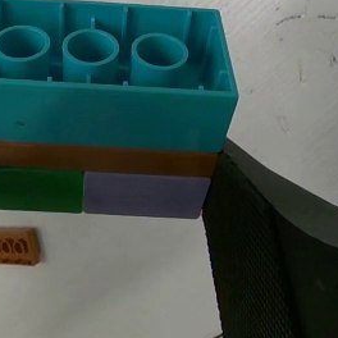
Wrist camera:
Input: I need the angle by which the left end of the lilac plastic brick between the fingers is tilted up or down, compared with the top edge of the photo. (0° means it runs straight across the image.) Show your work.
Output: Ends: left (83, 191); right (209, 201)
Result: up by 5°
